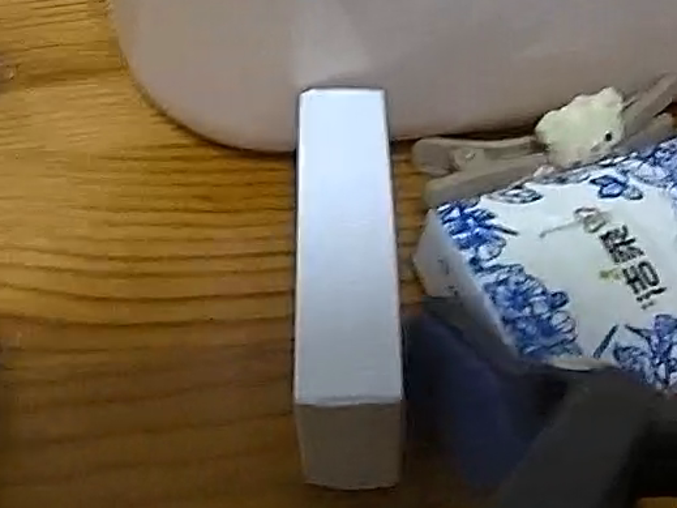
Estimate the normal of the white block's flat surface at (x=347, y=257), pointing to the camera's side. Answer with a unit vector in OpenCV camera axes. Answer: x=0.02, y=-0.57, z=-0.82
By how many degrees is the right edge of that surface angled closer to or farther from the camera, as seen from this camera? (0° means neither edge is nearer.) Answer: 2 degrees farther
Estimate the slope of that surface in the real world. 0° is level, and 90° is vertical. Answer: 6 degrees
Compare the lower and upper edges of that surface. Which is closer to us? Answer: lower
